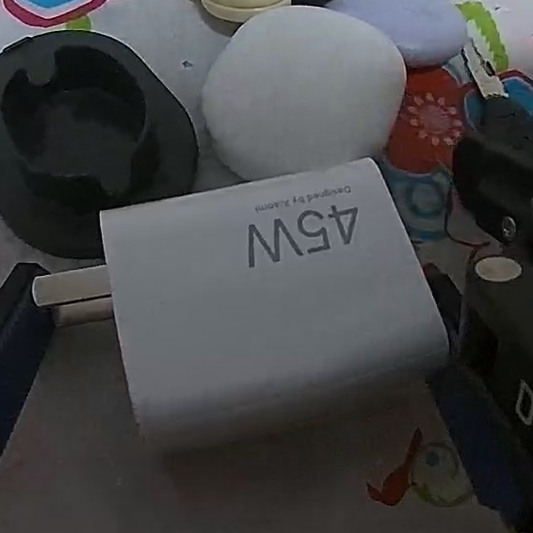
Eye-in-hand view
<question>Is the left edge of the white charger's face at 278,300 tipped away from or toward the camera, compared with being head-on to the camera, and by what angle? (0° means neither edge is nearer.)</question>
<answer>Toward the camera by 4 degrees</answer>
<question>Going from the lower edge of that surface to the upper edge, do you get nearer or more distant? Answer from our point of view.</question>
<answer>More distant</answer>
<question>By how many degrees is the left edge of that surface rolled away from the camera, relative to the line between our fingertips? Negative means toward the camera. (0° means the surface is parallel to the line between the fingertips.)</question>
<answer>1</answer>
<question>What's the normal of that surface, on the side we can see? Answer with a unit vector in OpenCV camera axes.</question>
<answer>(0.05, -0.44, -0.89)</answer>
